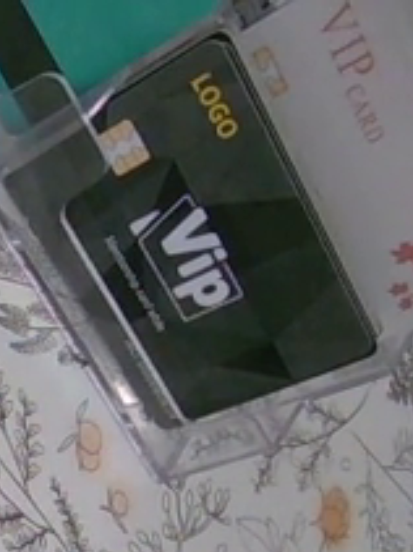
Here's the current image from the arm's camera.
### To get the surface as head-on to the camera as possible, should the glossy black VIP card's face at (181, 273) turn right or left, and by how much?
Turn it right by 1 degree

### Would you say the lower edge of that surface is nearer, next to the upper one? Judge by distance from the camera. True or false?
False

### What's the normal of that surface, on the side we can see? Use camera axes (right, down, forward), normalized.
[-0.01, 0.39, -0.92]

